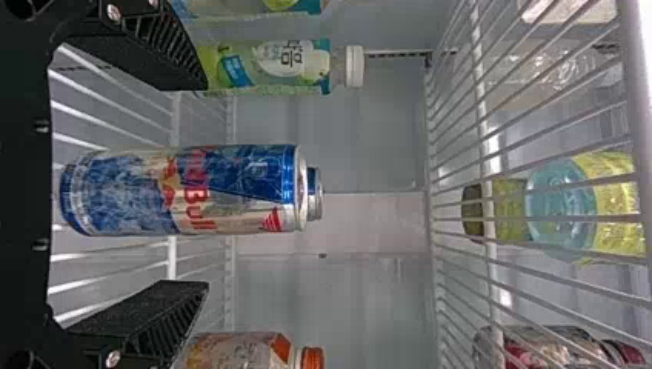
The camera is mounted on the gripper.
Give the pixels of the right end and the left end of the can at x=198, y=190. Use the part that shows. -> x=307, y=182 and x=60, y=201
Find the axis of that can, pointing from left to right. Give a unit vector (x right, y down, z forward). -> x=1.00, y=-0.07, z=-0.06
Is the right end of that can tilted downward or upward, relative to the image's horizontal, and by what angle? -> Up by 4°
